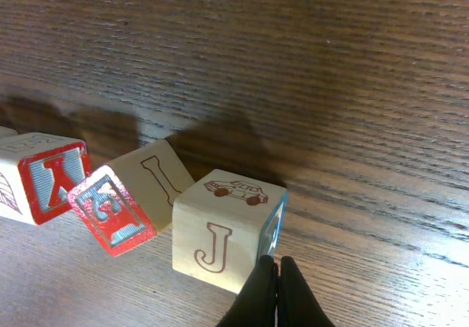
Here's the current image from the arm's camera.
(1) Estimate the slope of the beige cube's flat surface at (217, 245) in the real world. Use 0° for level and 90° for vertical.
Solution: 2 deg
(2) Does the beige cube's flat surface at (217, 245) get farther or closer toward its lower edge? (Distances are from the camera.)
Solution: farther
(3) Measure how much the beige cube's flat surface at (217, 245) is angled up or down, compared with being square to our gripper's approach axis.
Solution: 5 deg up
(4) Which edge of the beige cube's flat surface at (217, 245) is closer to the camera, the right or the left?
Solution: the right edge
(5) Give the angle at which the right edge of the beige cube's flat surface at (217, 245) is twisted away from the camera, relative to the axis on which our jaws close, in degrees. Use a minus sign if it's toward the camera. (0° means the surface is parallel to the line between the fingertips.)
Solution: -15
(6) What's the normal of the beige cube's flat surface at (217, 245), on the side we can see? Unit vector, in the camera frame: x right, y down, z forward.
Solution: (-0.39, 0.32, -0.86)
